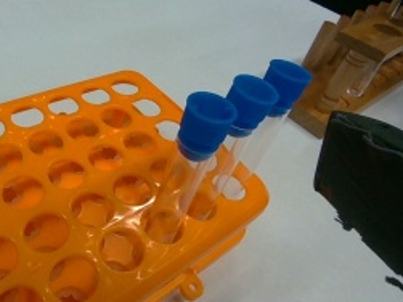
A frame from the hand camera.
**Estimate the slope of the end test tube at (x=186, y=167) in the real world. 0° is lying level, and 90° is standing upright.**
87°

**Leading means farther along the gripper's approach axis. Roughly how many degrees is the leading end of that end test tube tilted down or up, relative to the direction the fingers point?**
65° down

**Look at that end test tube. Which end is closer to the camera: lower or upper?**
upper

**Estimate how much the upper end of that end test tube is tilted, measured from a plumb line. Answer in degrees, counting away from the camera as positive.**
-3

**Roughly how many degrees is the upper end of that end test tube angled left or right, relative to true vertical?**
1° left

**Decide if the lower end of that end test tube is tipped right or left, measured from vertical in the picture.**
left

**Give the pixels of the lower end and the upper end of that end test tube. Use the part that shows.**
(x=156, y=241) and (x=216, y=95)

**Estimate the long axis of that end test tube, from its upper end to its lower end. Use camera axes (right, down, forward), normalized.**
[-0.28, 0.65, 0.71]

